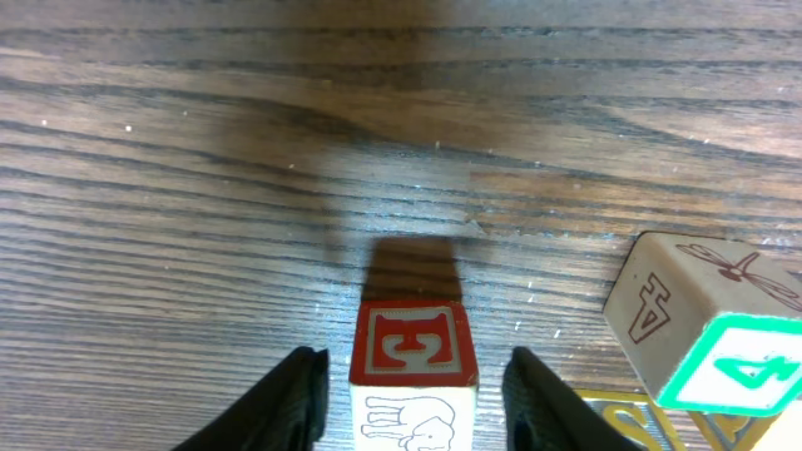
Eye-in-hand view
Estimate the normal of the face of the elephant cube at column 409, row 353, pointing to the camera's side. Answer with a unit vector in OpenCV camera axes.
x=-0.05, y=-0.88, z=-0.47

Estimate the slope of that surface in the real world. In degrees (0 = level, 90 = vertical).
89°.

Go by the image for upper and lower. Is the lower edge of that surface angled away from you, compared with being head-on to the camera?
No.

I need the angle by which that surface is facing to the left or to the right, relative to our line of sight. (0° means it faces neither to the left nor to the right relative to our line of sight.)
3° to the left.

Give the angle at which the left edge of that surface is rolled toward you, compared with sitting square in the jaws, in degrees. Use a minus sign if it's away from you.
-3

